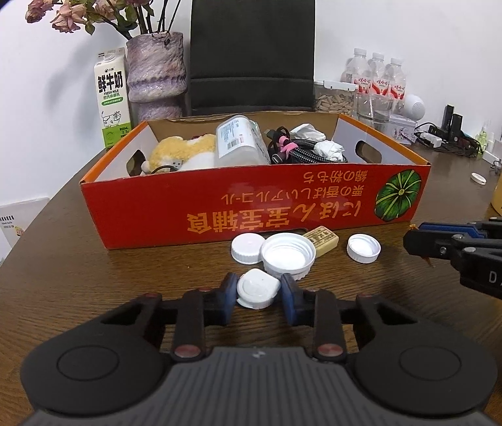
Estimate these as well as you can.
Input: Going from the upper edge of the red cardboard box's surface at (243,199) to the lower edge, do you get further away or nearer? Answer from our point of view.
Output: further away
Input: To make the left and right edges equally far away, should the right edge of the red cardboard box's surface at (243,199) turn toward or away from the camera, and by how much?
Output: turn it 7 deg toward the camera
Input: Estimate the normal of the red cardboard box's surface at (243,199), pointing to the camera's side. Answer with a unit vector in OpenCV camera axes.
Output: (0.14, 0.59, -0.80)
